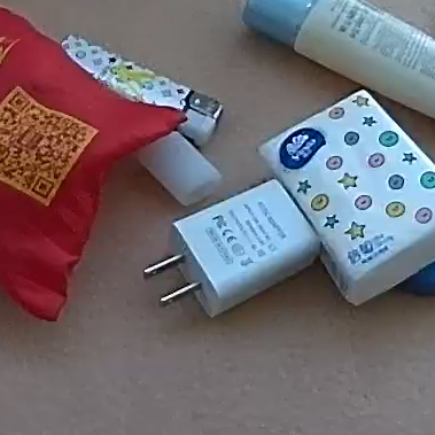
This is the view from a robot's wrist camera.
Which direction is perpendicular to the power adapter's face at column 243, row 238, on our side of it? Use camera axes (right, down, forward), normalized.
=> [0.15, -0.49, -0.86]
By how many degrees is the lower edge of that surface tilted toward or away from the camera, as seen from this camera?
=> 28 degrees toward the camera
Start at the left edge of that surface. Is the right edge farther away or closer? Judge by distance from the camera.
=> Farther away
